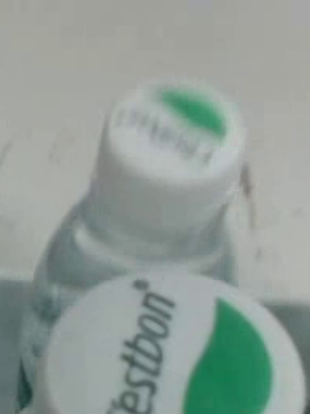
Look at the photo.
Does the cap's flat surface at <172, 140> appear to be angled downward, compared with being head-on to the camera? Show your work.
Normal (right, down, forward): [0.14, -0.60, -0.78]
Result: No.

